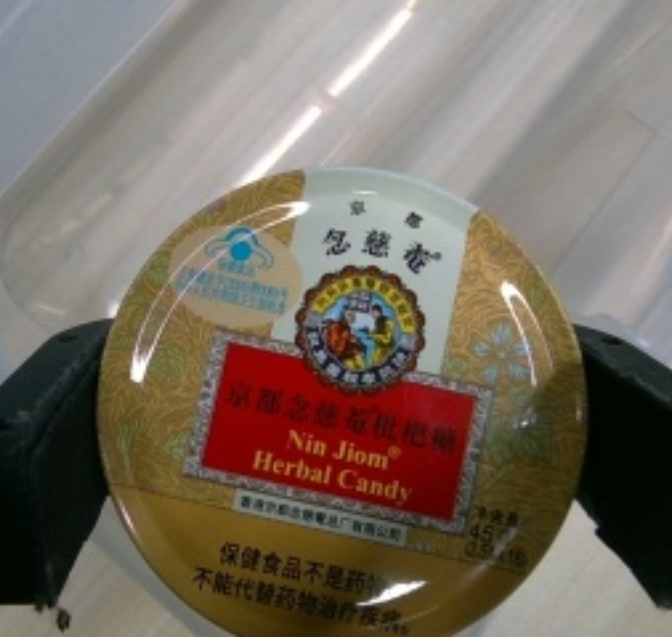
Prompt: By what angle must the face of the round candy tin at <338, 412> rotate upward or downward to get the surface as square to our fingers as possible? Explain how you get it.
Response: Normal (right, down, forward): [0.09, -0.04, -1.00]
Fingers: [-0.09, -0.30, 0.95]
Result: Turn it 20 degrees downward.

